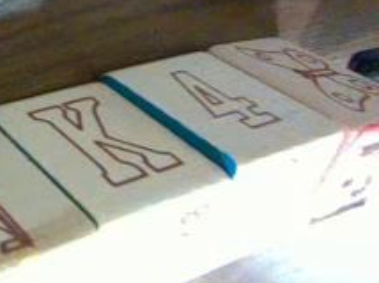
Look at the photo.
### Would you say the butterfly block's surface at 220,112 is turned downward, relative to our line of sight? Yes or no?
No

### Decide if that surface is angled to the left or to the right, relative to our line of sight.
Right

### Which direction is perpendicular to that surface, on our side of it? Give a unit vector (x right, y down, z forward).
[0.33, -0.78, -0.53]

